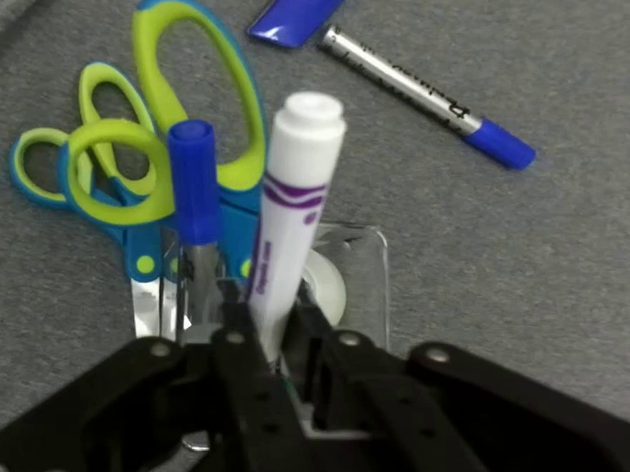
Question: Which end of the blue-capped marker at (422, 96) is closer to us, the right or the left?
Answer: Left

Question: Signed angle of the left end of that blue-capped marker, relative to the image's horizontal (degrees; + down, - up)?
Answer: -32

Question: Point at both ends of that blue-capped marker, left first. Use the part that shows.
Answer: (323, 34) and (531, 163)

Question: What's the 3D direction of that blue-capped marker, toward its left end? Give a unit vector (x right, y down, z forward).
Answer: (-0.81, -0.47, -0.34)

